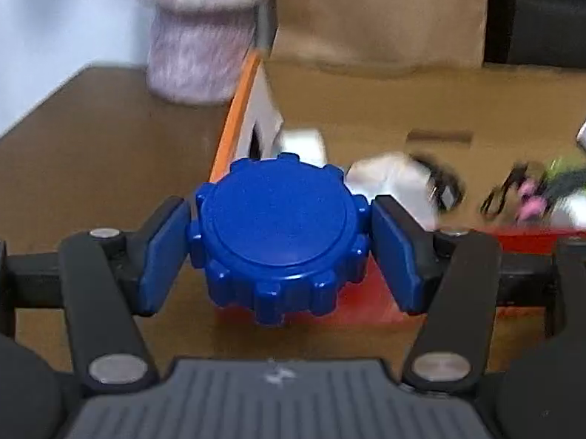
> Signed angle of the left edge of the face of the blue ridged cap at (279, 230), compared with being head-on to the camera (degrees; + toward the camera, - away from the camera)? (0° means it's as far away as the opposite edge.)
-1
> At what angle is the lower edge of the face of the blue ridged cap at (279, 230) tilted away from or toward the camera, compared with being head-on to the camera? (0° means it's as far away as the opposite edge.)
toward by 35°
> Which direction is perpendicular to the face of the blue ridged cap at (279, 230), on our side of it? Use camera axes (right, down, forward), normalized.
x=0.00, y=-0.59, z=-0.81
